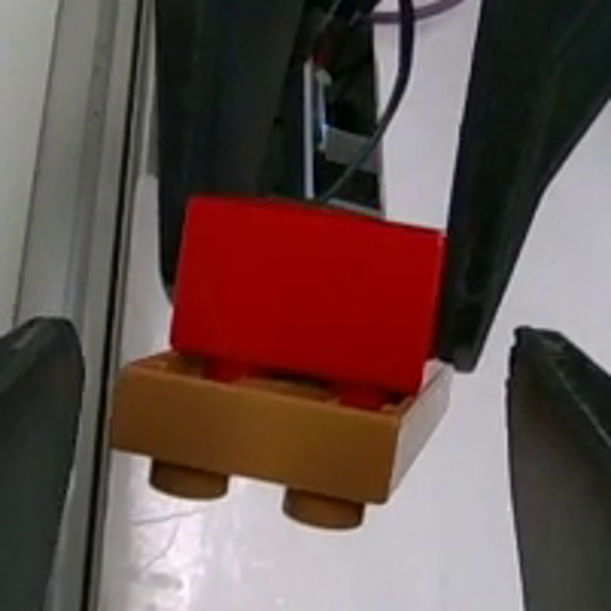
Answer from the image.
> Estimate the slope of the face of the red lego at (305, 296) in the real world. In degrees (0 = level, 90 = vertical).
48°
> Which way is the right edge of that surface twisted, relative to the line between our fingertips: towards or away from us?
towards
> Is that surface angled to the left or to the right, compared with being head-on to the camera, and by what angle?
left by 10°
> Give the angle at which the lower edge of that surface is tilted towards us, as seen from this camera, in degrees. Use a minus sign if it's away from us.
-2
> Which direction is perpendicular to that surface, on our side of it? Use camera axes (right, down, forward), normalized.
x=-0.17, y=0.04, z=-0.98
